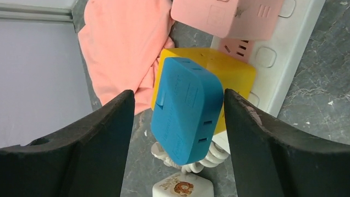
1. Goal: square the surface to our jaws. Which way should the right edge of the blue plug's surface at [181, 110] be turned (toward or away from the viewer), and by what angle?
Turn it 53 degrees away from the viewer.
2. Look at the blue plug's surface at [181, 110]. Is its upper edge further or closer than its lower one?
Closer.
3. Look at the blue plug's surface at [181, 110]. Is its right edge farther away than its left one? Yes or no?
No.
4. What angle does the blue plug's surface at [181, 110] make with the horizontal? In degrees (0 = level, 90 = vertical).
9 degrees.
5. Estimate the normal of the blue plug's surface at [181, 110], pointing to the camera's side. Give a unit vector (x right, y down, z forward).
(-0.82, 0.07, -0.57)
